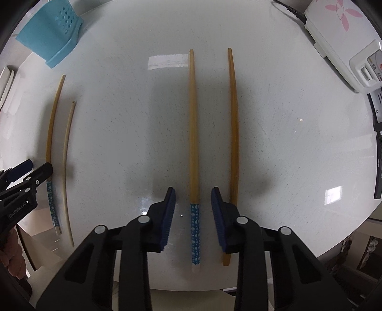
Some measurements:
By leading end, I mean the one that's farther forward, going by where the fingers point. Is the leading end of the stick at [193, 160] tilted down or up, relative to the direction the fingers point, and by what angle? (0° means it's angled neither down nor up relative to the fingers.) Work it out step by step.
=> Ends: upper [192, 49]; lower [196, 272]
Axis, lower to upper (right, down, forward): x=-0.02, y=-1.00, z=0.10
Fingers: x=0.02, y=-0.25, z=0.97
Result: up by 70 deg
